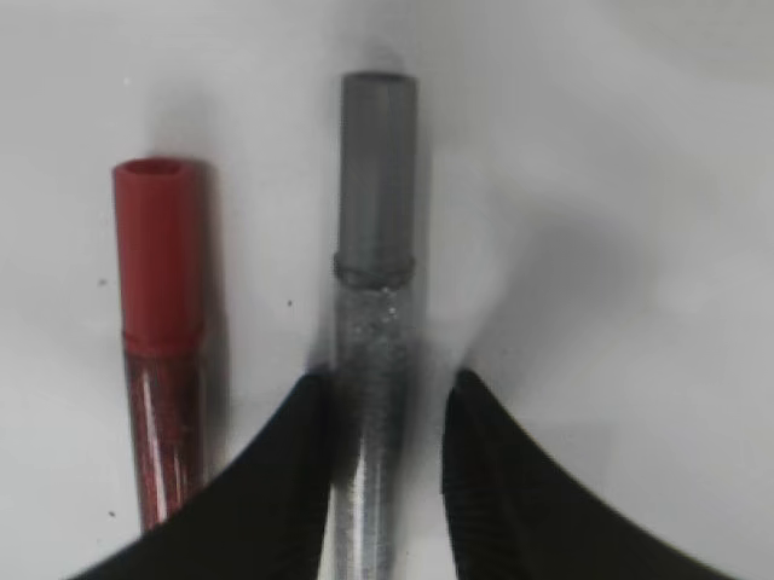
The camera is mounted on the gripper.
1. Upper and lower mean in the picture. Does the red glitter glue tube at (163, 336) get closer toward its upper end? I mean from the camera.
yes
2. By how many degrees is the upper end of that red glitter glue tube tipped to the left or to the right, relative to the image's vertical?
to the left by 2°
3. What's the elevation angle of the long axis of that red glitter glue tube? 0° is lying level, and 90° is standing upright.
4°
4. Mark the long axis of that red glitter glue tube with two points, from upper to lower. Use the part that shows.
(158, 158) and (168, 526)
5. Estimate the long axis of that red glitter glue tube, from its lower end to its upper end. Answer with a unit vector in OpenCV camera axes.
(0.11, -0.92, -0.39)
